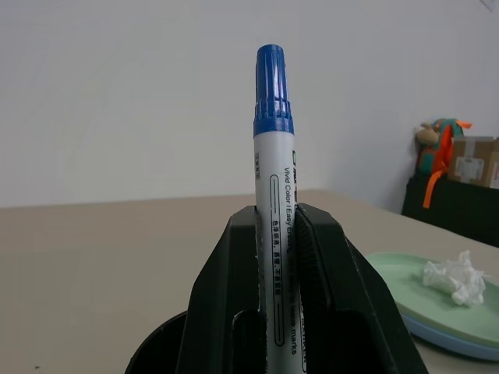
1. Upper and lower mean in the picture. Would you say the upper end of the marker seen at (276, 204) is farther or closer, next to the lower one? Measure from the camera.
Farther.
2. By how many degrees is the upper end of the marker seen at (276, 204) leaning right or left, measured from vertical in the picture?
Left by 2 degrees.
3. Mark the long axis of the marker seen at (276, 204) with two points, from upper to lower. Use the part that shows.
(269, 44) and (282, 373)
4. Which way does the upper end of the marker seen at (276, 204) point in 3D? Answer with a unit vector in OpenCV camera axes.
(-0.02, -0.98, 0.21)
